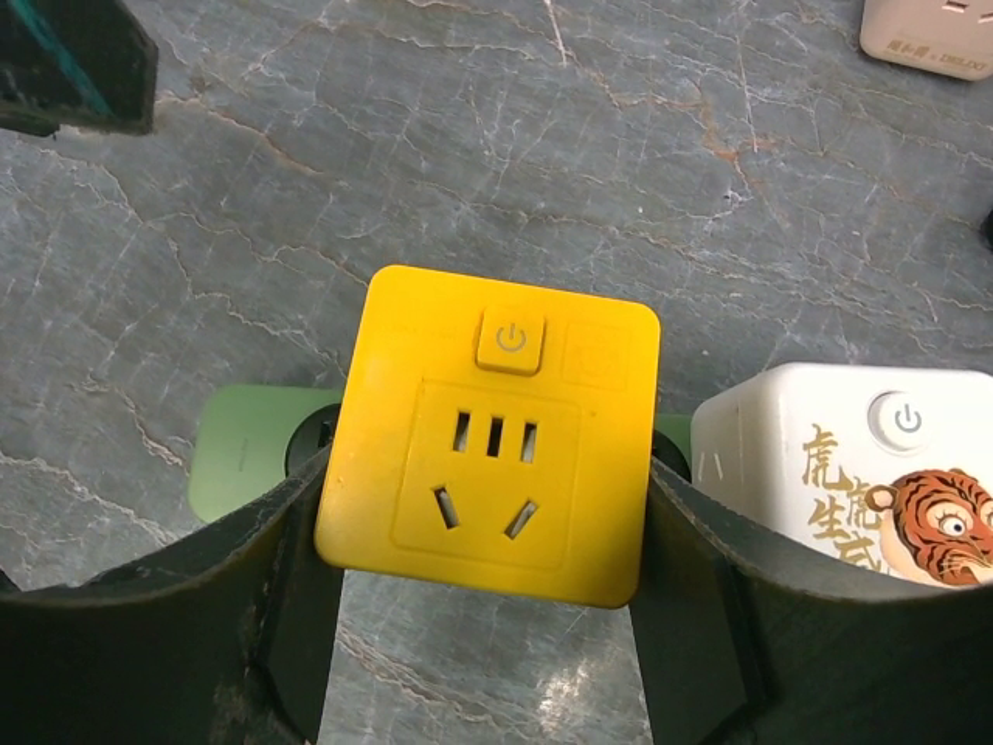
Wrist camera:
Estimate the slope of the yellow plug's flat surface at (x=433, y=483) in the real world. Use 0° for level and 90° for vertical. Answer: 4 deg
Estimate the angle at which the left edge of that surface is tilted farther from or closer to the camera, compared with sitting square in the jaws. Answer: 2 deg closer to the camera
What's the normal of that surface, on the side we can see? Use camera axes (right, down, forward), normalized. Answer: [0.04, -0.31, -0.95]
